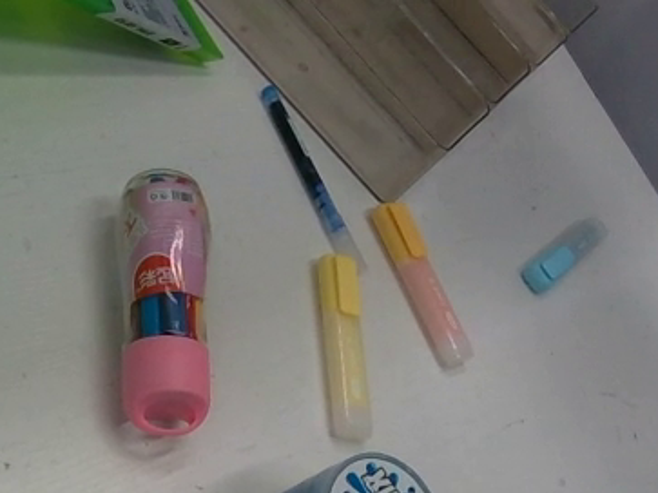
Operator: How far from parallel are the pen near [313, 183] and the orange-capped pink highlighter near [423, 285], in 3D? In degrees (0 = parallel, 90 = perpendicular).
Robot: 3 degrees
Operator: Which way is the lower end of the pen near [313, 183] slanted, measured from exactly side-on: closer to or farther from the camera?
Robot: closer to the camera
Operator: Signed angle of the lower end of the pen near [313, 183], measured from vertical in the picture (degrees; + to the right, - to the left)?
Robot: 27
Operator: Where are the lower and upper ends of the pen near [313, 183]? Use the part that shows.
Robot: [358, 273] and [264, 88]
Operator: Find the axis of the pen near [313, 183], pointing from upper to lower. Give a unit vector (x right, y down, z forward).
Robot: (0.44, 0.85, -0.29)
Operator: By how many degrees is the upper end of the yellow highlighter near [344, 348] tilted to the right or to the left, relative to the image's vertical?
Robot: to the left by 5 degrees
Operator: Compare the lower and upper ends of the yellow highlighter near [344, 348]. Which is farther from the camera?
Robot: the upper end
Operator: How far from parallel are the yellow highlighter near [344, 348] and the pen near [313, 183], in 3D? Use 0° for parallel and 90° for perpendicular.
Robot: 23 degrees
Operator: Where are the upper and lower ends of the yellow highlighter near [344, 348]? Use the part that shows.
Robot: [336, 254] and [351, 440]
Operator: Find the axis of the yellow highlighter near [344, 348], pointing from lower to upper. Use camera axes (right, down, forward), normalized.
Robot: (-0.09, -0.88, 0.47)
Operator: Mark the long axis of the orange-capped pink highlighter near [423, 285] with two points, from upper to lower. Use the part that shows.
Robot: [385, 203] and [459, 366]
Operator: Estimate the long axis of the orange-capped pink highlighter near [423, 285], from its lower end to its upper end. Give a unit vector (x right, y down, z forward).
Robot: (-0.40, -0.87, 0.29)
